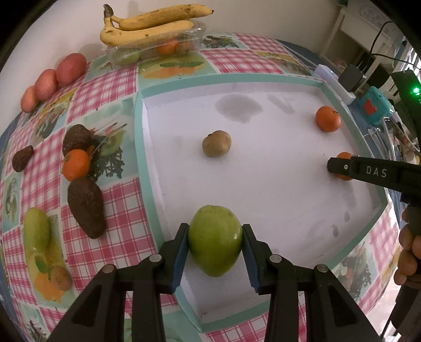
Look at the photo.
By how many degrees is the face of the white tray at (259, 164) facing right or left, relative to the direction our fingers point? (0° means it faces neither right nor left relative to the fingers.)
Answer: 5° right
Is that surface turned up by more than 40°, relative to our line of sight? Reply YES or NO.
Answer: NO
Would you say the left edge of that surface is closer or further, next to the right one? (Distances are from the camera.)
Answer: Closer
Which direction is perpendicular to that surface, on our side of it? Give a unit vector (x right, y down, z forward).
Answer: x=0.08, y=-0.39, z=-0.92
